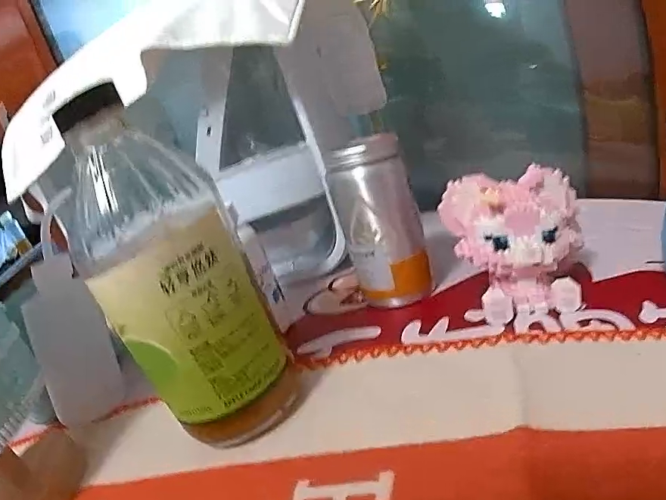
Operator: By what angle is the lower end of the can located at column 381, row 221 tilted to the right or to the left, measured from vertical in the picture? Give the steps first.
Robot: Ends: lower column 400, row 306; upper column 362, row 137
Result: 13° to the right
